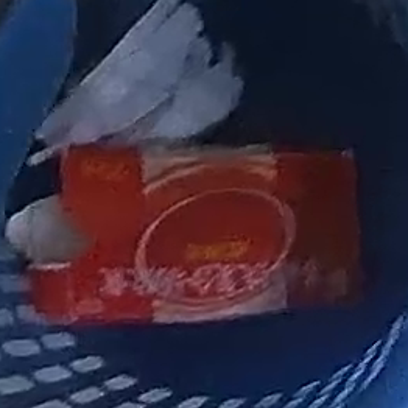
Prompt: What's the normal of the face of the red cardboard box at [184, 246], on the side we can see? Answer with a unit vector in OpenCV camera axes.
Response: [0.14, 0.05, -0.99]

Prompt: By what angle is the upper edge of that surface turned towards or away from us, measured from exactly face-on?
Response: 6 degrees towards us

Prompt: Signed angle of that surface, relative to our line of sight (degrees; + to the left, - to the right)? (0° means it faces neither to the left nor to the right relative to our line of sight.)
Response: -7

